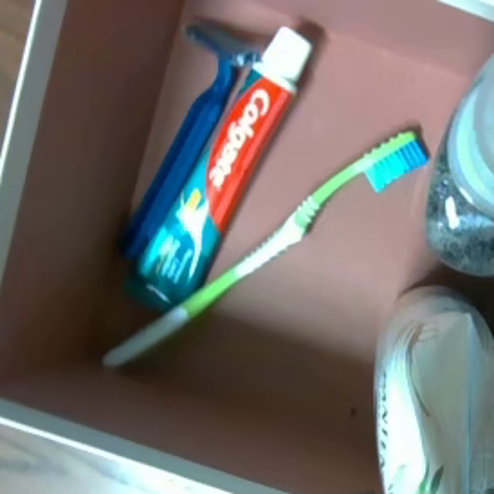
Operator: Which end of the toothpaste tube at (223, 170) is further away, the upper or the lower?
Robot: Lower
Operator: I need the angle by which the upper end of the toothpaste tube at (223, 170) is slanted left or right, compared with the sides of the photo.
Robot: Right by 28 degrees
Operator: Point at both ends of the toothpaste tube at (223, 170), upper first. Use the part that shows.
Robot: (297, 34) and (152, 304)
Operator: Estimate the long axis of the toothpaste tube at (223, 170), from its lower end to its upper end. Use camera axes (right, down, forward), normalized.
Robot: (0.47, -0.85, -0.25)
